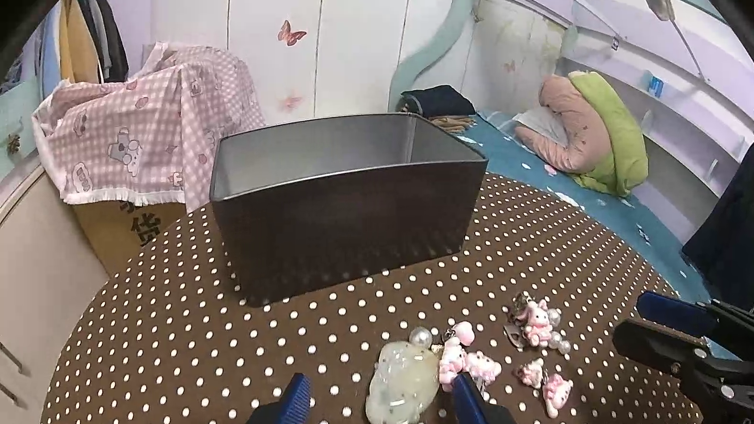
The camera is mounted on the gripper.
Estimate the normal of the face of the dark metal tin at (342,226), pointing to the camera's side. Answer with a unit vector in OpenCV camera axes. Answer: (0.39, 0.54, -0.75)
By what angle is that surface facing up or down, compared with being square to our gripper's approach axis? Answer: 38 degrees down.
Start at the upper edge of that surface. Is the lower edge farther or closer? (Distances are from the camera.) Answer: Farther.
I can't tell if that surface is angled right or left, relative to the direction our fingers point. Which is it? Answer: Right.
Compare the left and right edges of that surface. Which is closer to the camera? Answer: Left.
